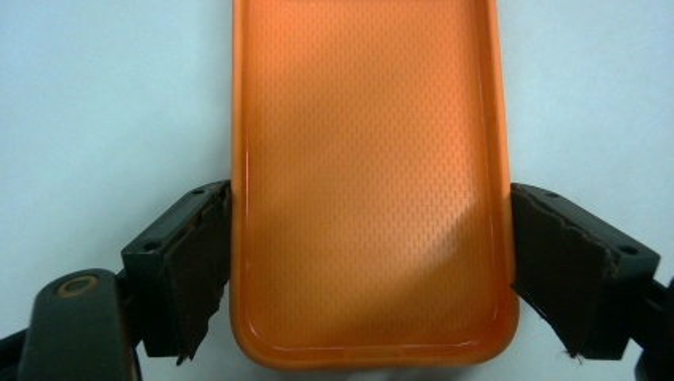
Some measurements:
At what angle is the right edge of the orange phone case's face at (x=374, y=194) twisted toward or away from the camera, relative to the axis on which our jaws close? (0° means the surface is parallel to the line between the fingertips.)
Toward by 1 degree.

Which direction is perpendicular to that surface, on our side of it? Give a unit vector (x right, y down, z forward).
[-0.02, -0.12, -0.99]

